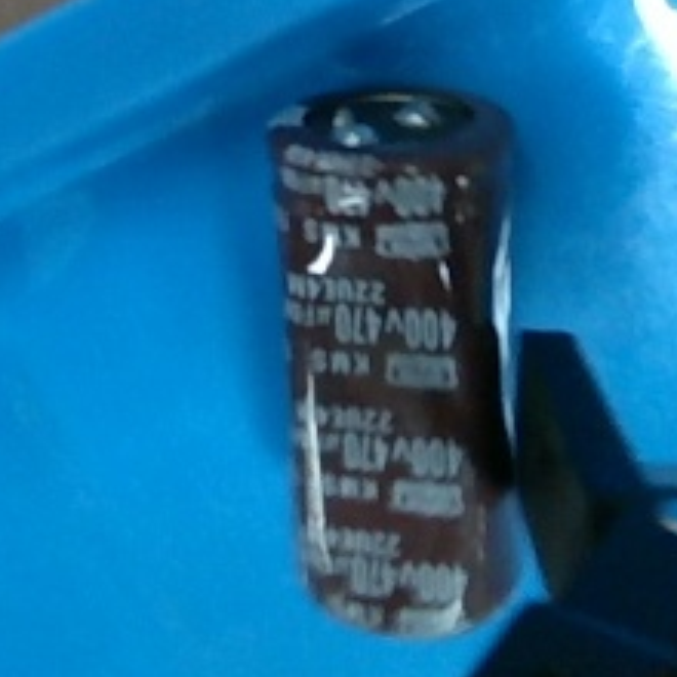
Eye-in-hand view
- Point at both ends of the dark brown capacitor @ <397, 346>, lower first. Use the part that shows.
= <408, 635> and <387, 91>
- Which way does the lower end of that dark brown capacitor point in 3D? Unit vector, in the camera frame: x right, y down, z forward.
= x=0.04, y=0.89, z=0.45
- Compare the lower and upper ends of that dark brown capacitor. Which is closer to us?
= the upper end
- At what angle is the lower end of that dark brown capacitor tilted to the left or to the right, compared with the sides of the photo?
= 2° to the right
